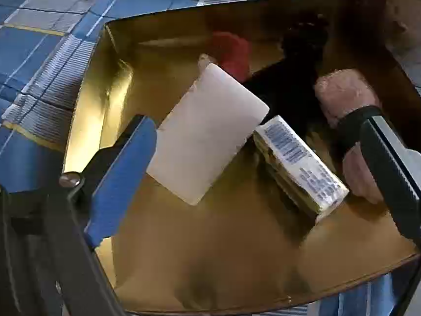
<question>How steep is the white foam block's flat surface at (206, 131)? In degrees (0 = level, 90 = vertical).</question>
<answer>35 degrees</answer>
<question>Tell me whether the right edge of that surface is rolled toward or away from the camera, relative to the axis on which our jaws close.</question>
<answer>away</answer>
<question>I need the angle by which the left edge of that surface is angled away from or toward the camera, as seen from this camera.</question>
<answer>0 degrees</answer>
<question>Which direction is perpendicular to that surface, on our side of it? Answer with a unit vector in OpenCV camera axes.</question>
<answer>x=0.02, y=0.12, z=-0.99</answer>
